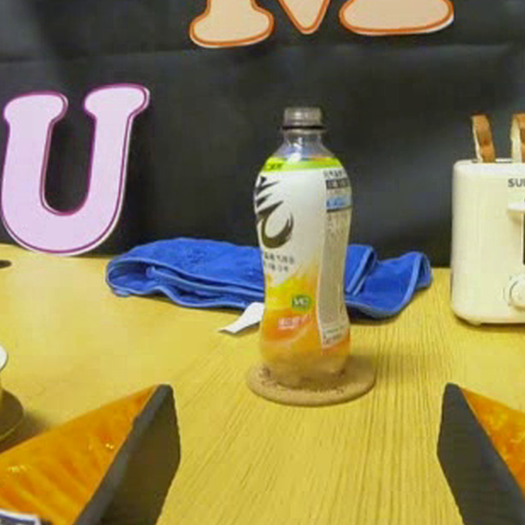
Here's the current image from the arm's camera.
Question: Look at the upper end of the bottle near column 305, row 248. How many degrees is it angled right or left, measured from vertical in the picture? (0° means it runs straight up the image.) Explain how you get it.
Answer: Ends: upper column 302, row 107; lower column 310, row 388
Result: Left by 2 degrees

